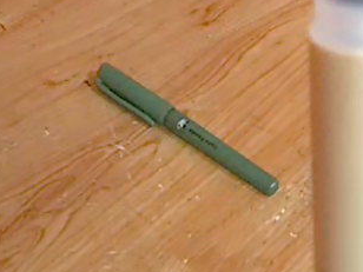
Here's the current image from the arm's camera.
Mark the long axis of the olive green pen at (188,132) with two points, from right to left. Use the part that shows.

(278,191) and (97,72)

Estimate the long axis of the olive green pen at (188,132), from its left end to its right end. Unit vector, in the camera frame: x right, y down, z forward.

(0.78, 0.49, -0.39)

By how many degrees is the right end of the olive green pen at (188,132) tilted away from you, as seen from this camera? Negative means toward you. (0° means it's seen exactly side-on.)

-23

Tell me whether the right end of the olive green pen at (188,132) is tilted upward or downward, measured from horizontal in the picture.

downward

